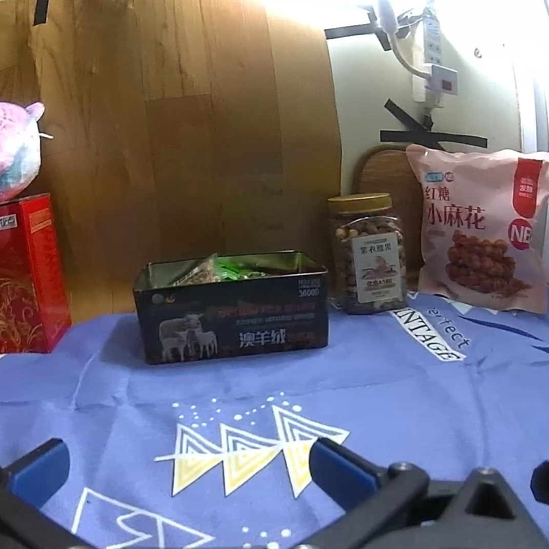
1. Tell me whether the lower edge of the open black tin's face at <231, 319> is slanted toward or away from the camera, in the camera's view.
Away
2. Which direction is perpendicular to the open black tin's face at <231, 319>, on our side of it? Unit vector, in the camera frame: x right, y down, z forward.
x=0.21, y=0.24, z=-0.95
